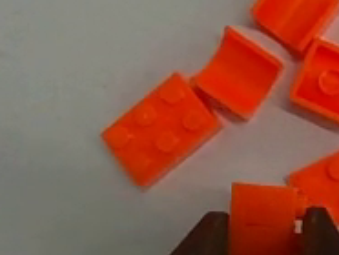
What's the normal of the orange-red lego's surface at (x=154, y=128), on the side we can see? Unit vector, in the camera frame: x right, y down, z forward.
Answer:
x=-0.28, y=-0.09, z=-0.95
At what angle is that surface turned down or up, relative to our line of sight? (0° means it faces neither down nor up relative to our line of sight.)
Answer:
6 deg up.
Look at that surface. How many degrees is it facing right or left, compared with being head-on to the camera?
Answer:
18 deg left.
